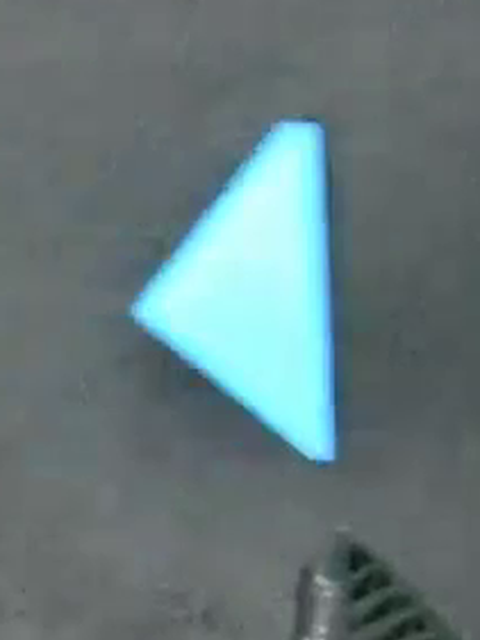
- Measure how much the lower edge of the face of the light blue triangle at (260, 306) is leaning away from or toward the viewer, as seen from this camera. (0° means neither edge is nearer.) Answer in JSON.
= {"direction": "away", "degrees": 7}
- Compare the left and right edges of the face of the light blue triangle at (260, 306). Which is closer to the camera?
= The left edge
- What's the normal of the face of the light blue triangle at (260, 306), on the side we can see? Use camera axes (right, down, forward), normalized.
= [0.18, 0.14, -0.97]
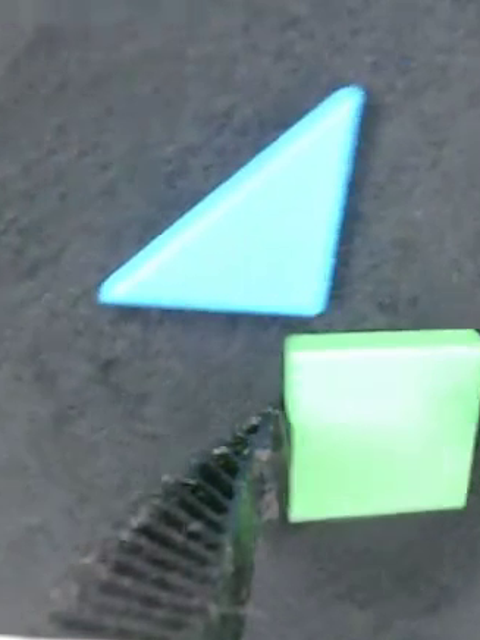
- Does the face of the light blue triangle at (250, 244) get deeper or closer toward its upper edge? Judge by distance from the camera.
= Closer
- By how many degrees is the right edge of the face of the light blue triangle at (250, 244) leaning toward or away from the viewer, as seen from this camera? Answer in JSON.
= {"direction": "away", "degrees": 4}
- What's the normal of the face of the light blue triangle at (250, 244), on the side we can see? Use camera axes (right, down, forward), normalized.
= [0.06, 0.36, -0.93]
